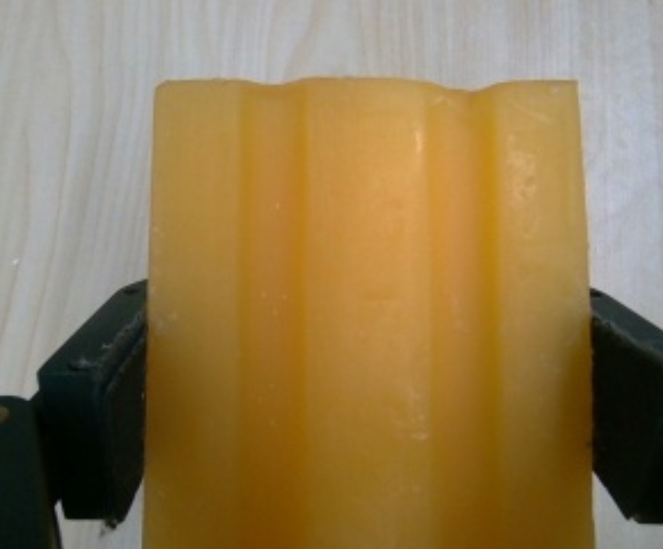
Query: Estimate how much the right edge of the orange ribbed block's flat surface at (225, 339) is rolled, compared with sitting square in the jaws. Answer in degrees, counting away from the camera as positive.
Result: -1
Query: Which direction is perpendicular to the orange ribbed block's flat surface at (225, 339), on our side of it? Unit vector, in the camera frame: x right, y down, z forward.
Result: (0.03, -0.05, -1.00)
